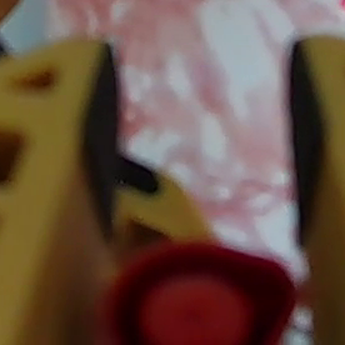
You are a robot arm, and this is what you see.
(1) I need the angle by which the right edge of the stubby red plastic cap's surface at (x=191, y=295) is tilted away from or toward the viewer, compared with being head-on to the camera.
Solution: Toward by 4°
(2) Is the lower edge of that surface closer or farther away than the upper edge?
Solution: Farther away
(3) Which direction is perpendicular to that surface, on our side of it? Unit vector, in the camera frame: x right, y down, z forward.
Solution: x=-0.08, y=0.21, z=-0.98
